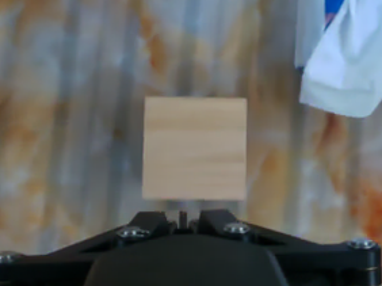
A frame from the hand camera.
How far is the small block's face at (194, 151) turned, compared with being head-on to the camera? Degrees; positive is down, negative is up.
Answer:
3
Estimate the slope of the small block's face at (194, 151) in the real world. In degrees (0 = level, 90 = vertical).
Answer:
1°
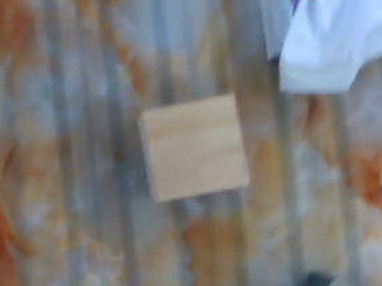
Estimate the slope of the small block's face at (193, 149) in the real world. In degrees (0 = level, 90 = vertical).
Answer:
1°
